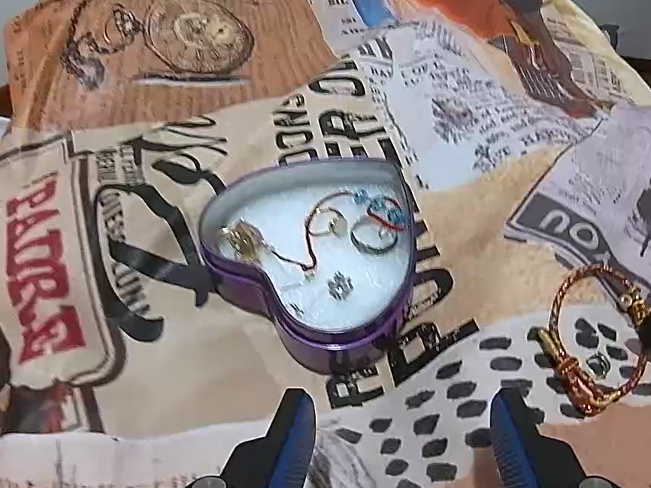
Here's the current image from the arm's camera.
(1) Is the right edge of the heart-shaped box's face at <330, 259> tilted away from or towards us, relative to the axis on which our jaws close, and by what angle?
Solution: away by 4°
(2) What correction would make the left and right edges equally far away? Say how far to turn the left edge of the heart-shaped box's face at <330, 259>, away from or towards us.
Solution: turn it towards us by 4°
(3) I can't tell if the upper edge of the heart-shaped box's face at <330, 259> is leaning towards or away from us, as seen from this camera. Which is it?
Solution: away
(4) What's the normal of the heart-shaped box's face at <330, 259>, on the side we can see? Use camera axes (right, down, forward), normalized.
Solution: (-0.06, -0.64, -0.77)
